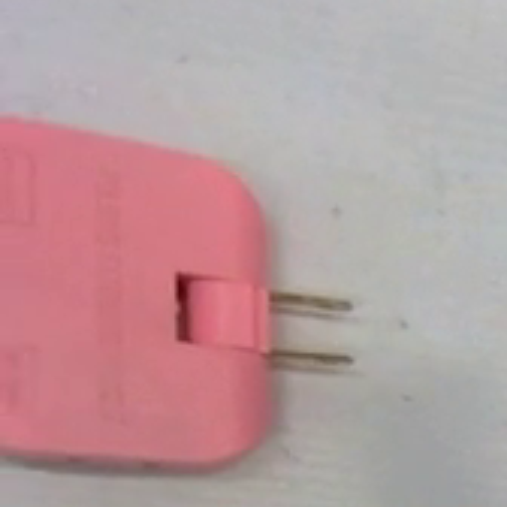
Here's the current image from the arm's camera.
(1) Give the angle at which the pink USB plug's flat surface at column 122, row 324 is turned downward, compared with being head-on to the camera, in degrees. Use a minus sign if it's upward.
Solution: -11
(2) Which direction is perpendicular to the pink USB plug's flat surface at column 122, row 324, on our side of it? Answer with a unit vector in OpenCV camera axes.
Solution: [0.11, -0.23, -0.97]
